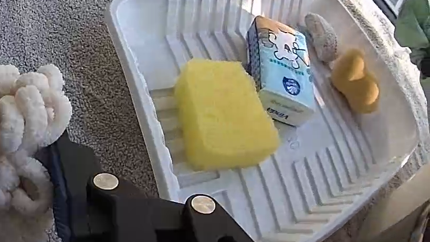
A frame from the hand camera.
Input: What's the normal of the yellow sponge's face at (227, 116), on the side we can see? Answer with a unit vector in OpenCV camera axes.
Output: [0.38, -0.48, -0.79]
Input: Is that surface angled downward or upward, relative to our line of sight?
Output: up
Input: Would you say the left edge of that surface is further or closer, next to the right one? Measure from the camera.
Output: closer
